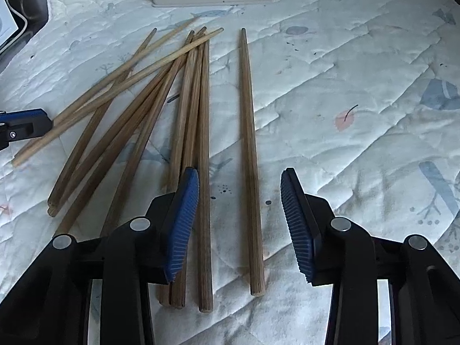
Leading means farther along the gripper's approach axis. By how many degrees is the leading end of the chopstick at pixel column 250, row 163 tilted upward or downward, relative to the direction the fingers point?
30° up.
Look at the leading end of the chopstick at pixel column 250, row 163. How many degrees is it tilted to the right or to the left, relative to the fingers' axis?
1° left.
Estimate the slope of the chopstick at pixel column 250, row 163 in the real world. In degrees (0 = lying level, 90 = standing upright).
1°.
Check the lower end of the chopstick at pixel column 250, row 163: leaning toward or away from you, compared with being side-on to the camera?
Toward.
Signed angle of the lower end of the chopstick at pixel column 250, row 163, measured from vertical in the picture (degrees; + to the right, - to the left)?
3
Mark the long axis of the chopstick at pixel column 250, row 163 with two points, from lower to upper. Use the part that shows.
column 257, row 296 and column 241, row 28
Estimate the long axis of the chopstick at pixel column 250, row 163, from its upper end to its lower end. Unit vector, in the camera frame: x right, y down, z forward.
[0.00, 0.86, -0.52]
